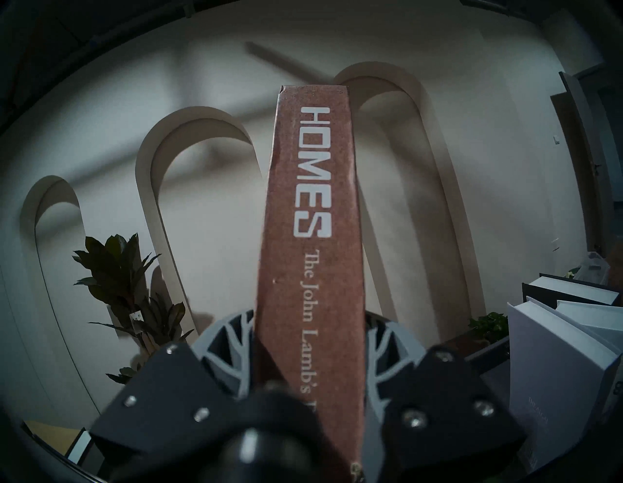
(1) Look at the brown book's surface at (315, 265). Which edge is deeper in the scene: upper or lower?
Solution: the upper edge
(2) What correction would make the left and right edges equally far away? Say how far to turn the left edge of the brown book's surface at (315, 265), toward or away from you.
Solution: turn it 2 degrees away from me
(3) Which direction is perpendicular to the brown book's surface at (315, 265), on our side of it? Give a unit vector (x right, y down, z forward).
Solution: (0.02, -0.37, -0.93)
